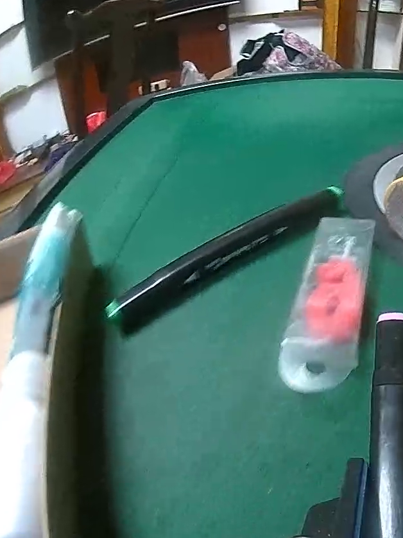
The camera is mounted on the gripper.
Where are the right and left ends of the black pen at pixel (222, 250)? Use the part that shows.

(342, 191) and (110, 322)

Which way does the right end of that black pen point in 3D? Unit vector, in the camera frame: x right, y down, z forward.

[0.84, -0.48, 0.24]

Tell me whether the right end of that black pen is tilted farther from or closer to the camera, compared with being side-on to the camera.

Farther from the camera

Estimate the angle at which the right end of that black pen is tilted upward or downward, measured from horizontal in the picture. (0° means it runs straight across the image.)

30 degrees upward

